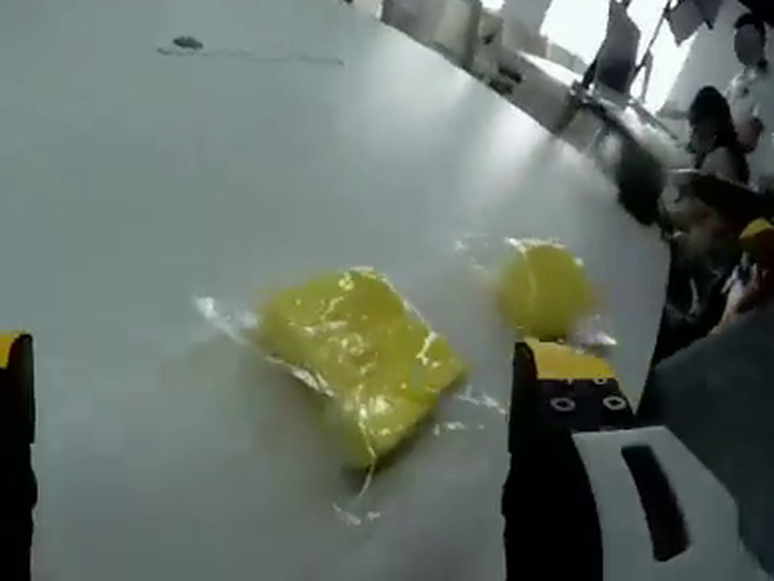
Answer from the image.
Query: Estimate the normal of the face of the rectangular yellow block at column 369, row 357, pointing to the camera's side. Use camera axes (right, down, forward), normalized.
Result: (0.45, -0.57, -0.68)
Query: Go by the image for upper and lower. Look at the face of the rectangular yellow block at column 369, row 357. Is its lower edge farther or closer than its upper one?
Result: closer
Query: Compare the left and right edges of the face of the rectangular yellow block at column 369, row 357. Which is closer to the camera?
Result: left
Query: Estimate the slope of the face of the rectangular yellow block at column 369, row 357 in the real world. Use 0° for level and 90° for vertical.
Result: 1°
